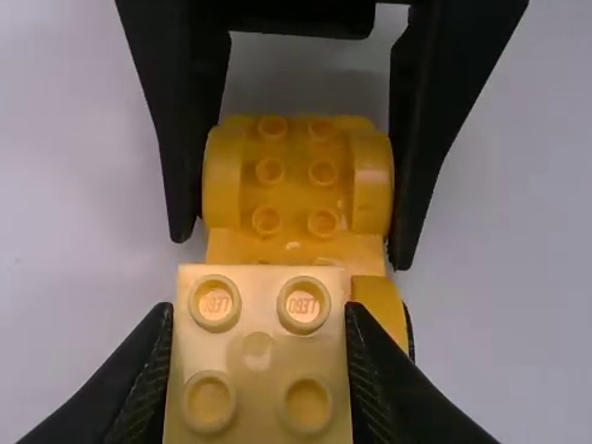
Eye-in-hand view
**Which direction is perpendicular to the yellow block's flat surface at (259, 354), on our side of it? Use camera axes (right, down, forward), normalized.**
[0.04, -0.25, -0.97]

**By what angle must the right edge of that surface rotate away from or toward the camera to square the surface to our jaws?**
Turn it 3° away from the camera.

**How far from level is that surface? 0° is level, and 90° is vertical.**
6°.

